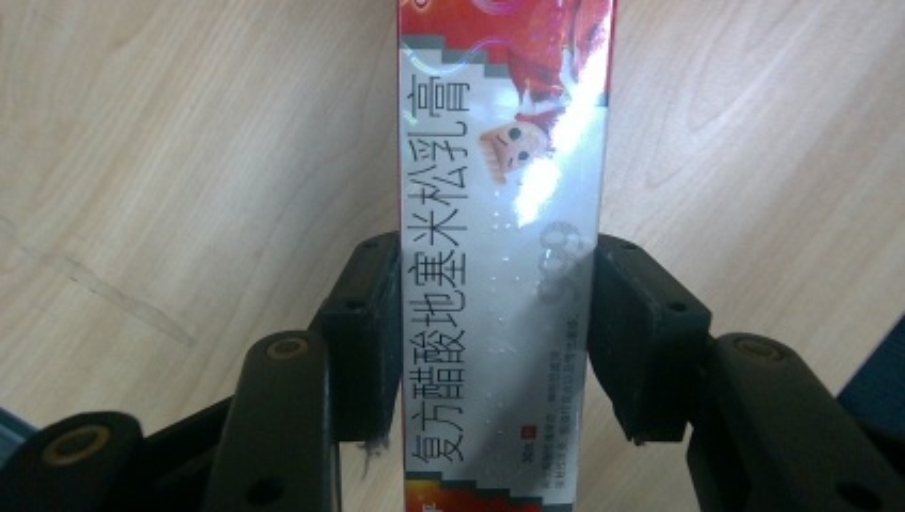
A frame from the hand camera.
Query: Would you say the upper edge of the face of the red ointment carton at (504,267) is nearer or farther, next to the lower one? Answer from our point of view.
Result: Nearer
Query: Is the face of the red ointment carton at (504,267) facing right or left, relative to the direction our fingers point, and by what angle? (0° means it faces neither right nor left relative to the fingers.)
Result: 1 degree right
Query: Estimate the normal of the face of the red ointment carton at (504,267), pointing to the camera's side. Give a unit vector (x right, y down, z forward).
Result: x=0.02, y=0.17, z=-0.99
